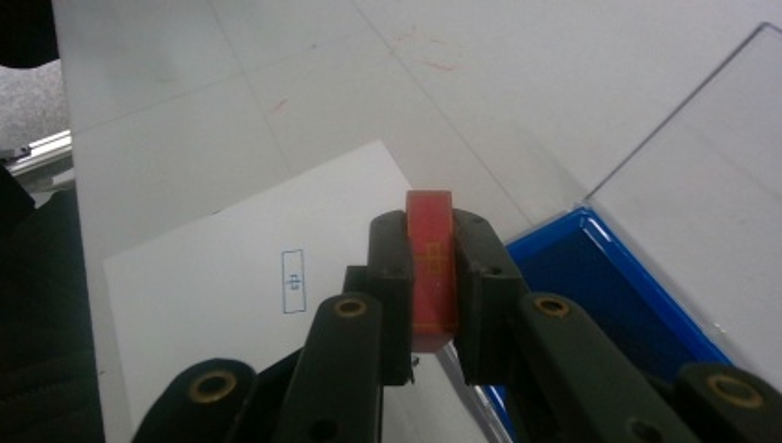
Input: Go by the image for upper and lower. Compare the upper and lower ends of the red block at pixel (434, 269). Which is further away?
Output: Upper.
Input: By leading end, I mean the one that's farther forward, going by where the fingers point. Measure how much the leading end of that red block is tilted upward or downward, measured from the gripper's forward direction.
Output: Up by 46 deg.
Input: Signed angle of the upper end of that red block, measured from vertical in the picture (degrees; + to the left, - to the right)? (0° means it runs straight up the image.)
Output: 3
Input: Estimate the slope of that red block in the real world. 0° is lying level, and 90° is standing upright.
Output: 3 deg.
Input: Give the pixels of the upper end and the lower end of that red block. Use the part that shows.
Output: (430, 190) and (438, 352)
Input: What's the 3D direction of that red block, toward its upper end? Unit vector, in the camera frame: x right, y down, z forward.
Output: (0.00, -0.90, 0.45)
